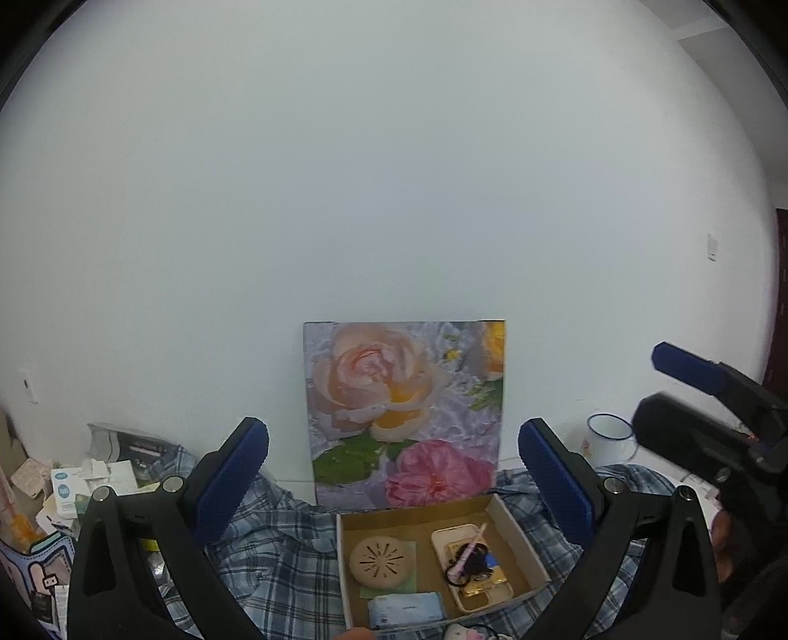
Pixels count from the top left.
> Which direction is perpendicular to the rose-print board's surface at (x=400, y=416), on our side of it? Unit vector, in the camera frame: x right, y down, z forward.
x=0.11, y=-0.04, z=-0.99
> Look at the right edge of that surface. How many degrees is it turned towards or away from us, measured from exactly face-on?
Away by 8 degrees
